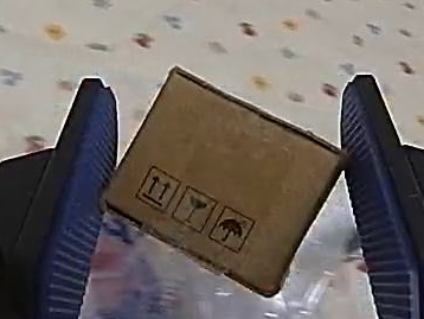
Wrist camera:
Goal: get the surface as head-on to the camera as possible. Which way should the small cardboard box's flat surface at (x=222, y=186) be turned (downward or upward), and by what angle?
Turn it up by 8 deg.
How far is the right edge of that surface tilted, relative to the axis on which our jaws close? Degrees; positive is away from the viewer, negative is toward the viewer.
3
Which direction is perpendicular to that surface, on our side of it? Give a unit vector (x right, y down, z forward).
(0.04, 0.10, -0.99)
